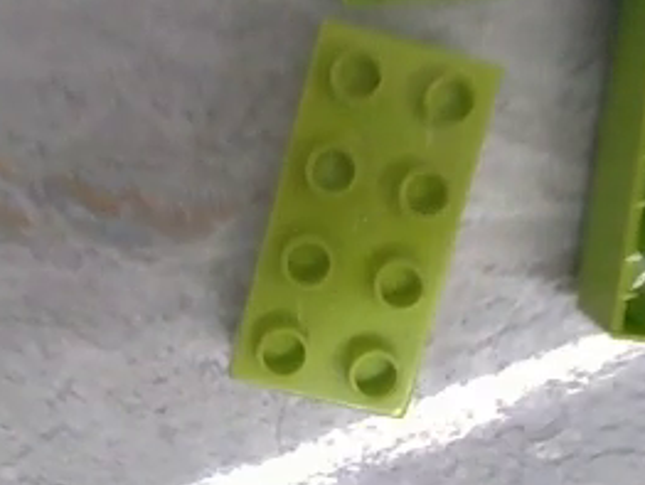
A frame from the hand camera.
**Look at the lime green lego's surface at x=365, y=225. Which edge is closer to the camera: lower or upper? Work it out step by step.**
Normal (right, down, forward): [0.08, 0.19, -0.98]
Result: upper

